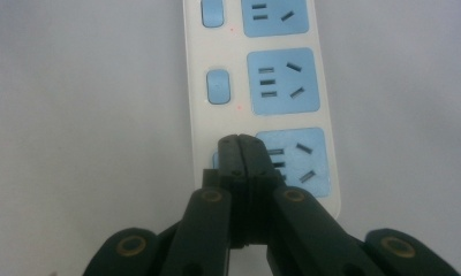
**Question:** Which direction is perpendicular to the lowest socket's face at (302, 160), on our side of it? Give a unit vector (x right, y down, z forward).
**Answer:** (0.02, -0.11, -0.99)

